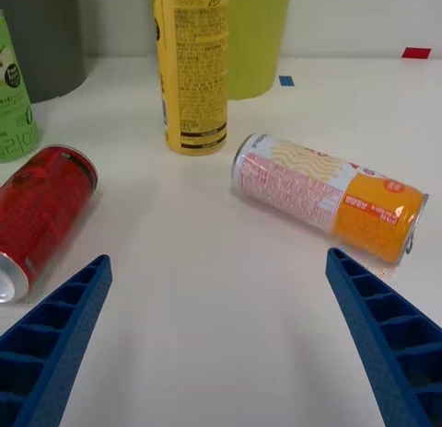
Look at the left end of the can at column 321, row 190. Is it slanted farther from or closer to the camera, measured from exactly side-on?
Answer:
farther
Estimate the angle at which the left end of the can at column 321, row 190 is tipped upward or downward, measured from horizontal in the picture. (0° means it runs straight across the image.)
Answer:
up by 25°
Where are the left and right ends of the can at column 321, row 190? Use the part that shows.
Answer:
column 237, row 151 and column 417, row 235
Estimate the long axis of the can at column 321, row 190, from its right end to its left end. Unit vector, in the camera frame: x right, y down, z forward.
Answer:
(-0.78, -0.45, 0.43)
